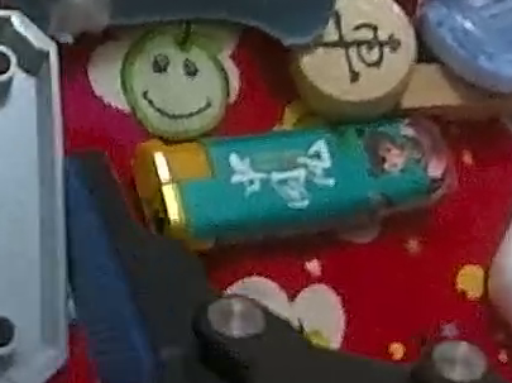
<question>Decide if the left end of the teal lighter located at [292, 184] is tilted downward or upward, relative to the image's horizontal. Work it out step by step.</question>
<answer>Ends: left [138, 205]; right [445, 155]
Result: Down.</answer>
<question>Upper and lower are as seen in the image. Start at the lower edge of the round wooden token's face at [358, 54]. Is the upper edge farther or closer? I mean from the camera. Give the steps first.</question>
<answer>Normal (right, down, forward): (0.04, -0.24, -0.97)
Result: Farther.</answer>
